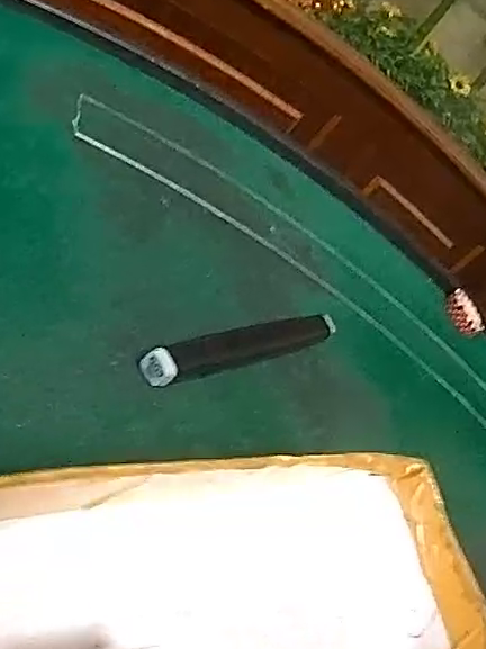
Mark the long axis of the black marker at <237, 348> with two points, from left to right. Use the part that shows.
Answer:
<139, 373> and <334, 324>
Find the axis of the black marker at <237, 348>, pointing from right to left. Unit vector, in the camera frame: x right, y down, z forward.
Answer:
[-0.54, 0.12, -0.83]
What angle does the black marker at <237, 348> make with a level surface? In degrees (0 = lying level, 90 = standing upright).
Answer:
1 degree
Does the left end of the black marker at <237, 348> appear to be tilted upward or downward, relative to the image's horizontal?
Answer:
Downward
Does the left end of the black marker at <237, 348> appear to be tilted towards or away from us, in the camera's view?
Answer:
Towards us
